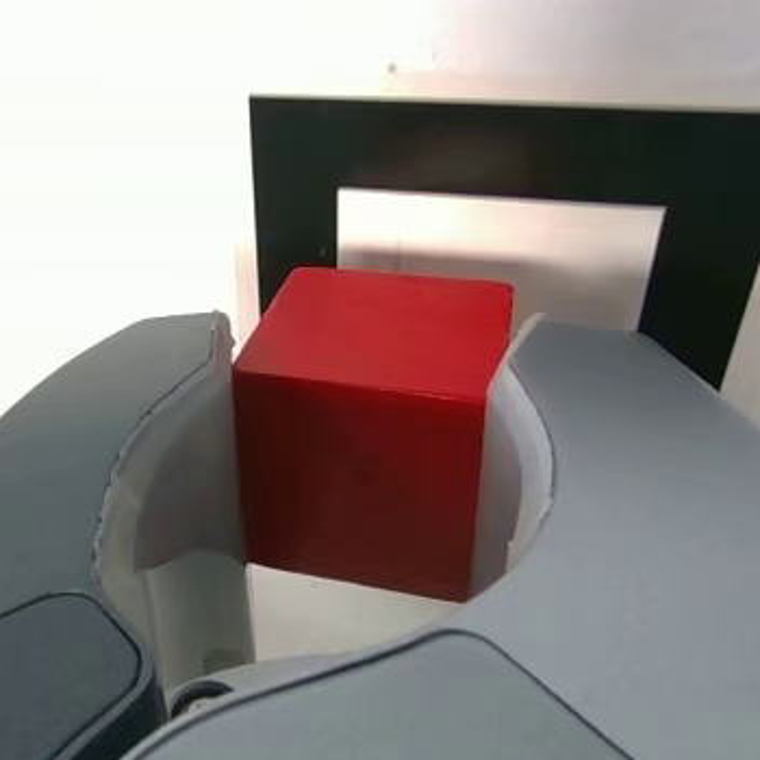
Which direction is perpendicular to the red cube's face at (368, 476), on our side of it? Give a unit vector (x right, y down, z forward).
(-0.15, 0.40, -0.90)
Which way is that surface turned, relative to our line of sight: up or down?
down
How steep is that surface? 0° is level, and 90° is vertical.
9°
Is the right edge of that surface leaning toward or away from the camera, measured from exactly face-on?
toward
